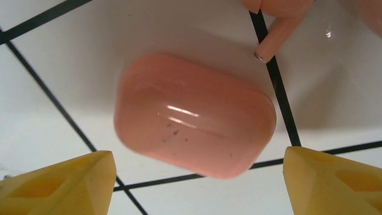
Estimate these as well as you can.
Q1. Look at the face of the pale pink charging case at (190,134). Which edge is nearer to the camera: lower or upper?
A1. The upper edge.

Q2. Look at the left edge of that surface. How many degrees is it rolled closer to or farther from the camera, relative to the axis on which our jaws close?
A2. 7 degrees farther from the camera.

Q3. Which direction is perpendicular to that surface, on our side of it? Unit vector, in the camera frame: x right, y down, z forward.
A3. x=-0.13, y=0.55, z=-0.83

